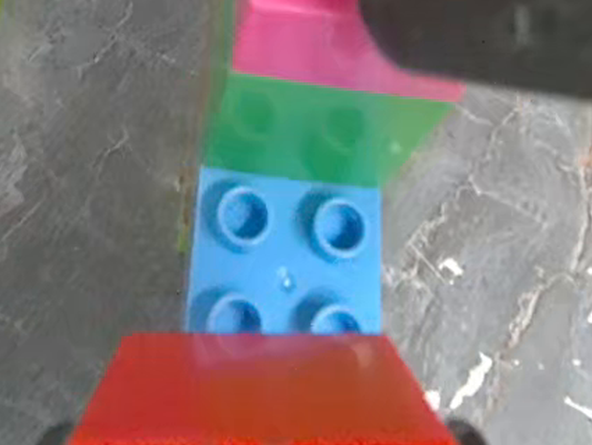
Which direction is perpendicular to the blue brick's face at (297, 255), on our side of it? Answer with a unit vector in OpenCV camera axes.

[-0.01, -0.21, -0.98]

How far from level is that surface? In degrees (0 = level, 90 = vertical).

12 degrees.

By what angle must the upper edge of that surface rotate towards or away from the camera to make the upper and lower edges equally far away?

Turn it towards the camera by 10 degrees.

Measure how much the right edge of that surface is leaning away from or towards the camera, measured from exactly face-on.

Towards by 1 degree.

